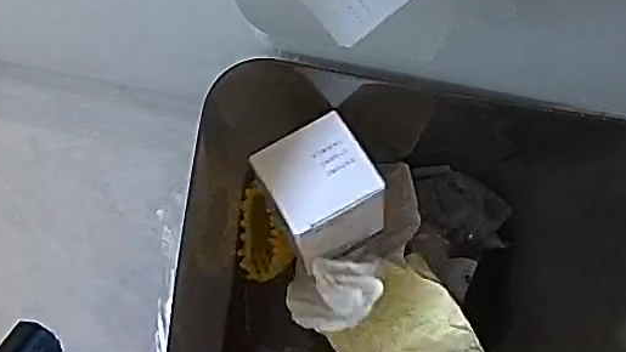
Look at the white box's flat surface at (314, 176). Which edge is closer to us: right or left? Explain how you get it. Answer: Normal (right, down, forward): (-0.31, -0.25, -0.92)
Result: the right edge
